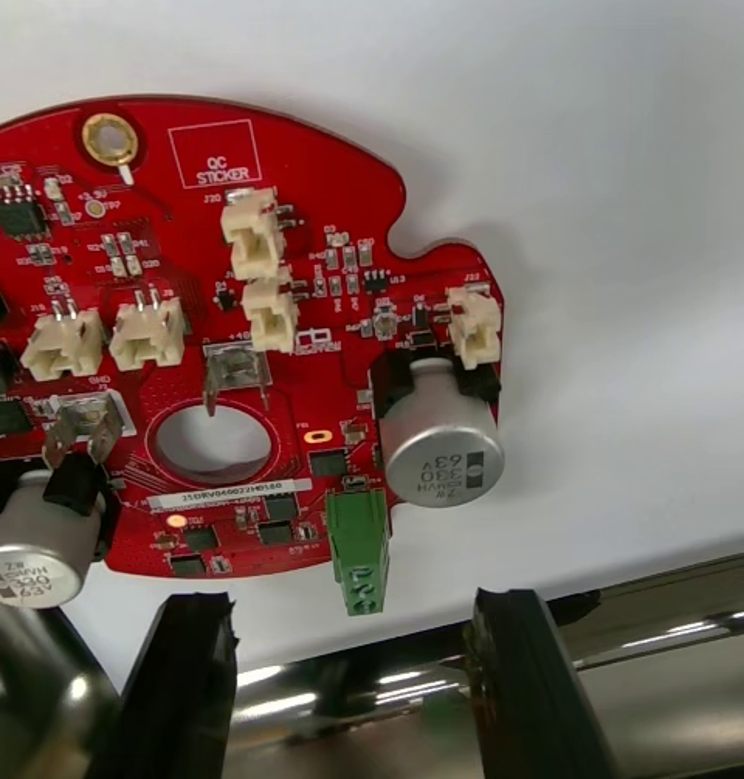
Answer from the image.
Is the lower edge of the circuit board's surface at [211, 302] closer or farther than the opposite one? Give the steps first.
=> Normal (right, down, forward): [0.09, 0.66, -0.75]
Result: farther
